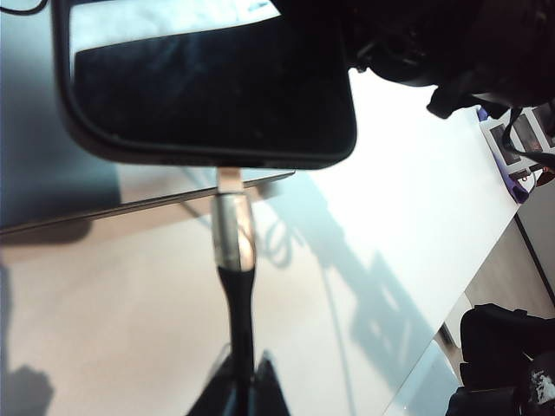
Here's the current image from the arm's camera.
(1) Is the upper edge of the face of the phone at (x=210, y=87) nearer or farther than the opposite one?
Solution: farther
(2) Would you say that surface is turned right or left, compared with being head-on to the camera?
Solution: right
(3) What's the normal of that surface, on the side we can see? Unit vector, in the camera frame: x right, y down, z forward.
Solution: (0.49, -0.20, -0.85)
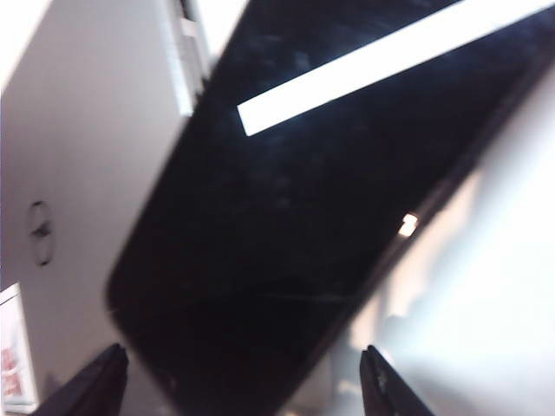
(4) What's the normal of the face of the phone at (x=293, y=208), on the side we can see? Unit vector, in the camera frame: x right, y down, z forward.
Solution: (-0.53, 0.00, -0.85)
